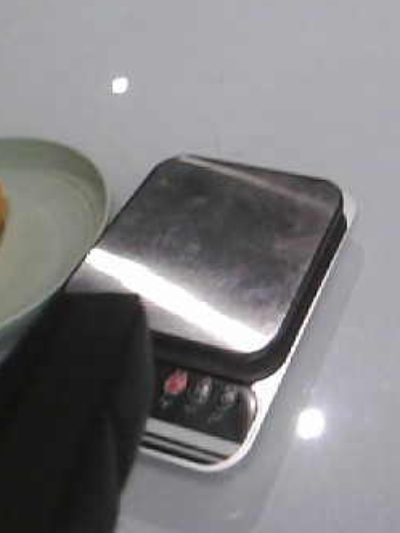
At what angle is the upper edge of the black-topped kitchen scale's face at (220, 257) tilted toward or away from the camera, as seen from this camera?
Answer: 44 deg away
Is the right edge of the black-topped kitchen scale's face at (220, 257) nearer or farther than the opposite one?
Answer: nearer
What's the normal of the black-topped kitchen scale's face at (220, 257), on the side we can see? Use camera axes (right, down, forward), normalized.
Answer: (-0.18, -0.68, -0.71)
